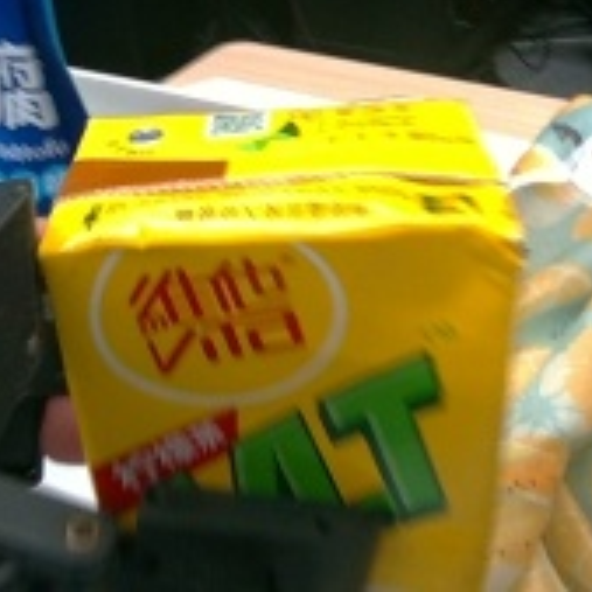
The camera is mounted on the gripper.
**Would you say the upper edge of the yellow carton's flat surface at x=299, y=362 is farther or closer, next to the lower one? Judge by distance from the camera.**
Closer

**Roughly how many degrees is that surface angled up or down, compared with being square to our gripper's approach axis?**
7 degrees down

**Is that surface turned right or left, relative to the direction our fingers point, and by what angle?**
3 degrees left

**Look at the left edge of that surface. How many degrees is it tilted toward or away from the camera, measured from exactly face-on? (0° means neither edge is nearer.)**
1 degree away

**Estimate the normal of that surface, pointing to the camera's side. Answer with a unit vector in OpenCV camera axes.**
[-0.02, 0.56, -0.83]

